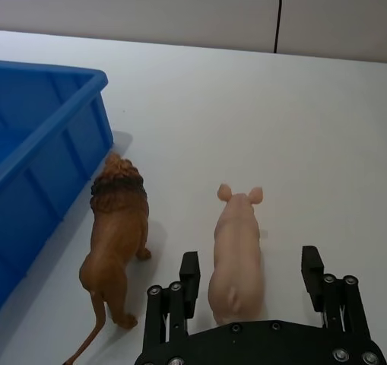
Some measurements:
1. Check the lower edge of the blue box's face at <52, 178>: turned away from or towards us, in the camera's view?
away
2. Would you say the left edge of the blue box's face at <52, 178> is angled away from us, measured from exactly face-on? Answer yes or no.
no
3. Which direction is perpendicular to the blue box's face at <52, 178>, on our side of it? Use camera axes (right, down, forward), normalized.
(0.97, 0.15, -0.16)
